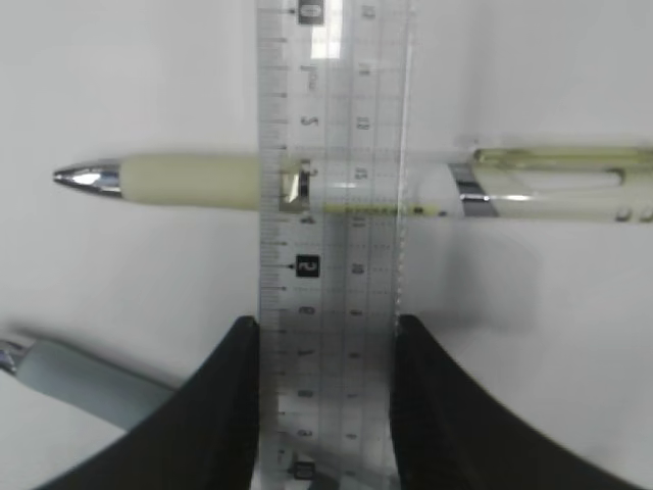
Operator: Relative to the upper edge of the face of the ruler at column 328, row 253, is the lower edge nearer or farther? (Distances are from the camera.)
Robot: Farther
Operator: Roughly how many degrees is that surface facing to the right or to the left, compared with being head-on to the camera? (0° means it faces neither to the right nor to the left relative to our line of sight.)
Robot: 1° to the right
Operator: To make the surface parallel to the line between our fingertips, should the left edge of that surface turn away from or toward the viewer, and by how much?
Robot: Turn it 1° toward the viewer
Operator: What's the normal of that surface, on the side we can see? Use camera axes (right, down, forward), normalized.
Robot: x=0.01, y=0.27, z=-0.96
